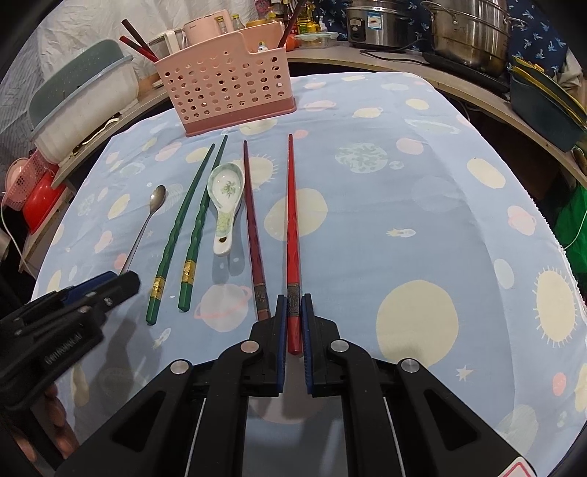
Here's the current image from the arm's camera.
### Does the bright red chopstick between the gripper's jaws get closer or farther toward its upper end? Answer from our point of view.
farther

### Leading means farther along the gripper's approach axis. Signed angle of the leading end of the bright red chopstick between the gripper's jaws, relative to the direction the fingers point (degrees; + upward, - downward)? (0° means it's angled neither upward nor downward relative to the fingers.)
36

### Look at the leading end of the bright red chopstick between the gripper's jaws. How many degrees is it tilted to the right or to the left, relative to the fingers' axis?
2 degrees left

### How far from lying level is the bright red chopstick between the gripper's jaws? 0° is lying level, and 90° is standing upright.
4 degrees

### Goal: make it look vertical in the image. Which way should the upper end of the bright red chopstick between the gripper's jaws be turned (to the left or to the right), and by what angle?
turn it 1 degree right

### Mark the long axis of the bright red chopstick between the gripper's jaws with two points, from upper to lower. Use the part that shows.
(290, 134) and (295, 356)

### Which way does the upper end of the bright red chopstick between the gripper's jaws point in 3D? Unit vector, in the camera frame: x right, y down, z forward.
(-0.02, -0.76, 0.65)

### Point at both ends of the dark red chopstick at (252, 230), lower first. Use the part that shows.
(264, 320) and (245, 140)

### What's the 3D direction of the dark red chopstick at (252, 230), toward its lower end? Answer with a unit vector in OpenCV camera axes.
(0.19, 0.78, -0.60)

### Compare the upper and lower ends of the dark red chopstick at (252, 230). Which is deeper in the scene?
upper

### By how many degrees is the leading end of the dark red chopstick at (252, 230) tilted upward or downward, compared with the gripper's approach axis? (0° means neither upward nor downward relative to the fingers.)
40 degrees up

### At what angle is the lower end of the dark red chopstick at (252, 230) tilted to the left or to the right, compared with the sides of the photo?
6 degrees right

